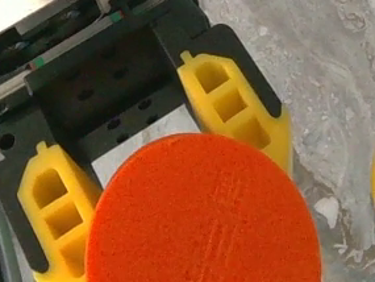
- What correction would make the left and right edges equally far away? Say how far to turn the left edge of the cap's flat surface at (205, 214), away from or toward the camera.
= turn it away from the camera by 7 degrees
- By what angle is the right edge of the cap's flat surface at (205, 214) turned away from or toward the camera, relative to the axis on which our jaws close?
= away by 3 degrees
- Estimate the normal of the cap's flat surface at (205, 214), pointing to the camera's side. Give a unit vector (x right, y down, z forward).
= x=0.09, y=-0.08, z=-0.99
